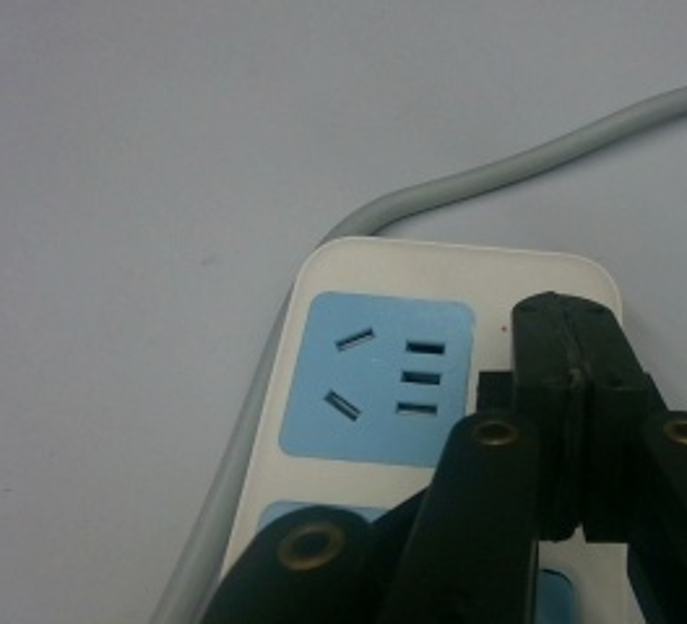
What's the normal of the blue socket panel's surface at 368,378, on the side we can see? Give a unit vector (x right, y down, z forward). x=-0.20, y=-0.40, z=-0.89
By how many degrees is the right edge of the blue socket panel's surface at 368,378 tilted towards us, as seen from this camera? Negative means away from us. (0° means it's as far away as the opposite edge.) 10
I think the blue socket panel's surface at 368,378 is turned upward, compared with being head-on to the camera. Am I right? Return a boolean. True
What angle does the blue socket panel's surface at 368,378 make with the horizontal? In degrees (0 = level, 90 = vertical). 1°
